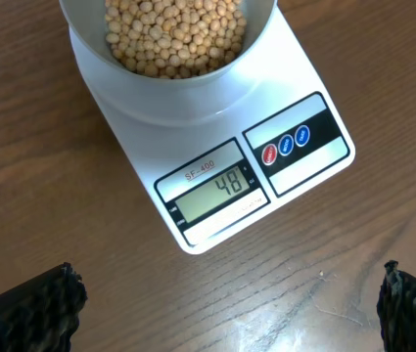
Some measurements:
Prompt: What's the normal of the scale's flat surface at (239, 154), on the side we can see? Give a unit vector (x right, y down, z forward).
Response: [0.06, 0.01, -1.00]

